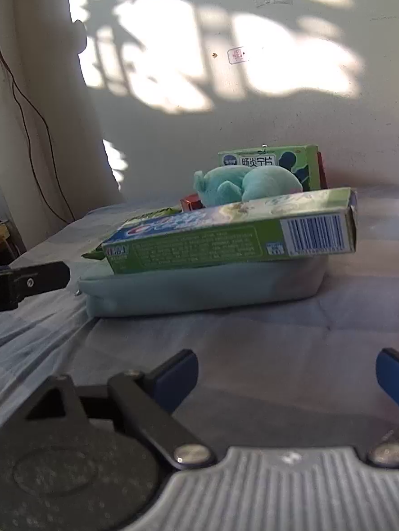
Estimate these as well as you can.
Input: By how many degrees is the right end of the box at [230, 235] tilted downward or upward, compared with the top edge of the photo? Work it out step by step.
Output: Ends: right [358, 220]; left [103, 255]
Result: 8° upward
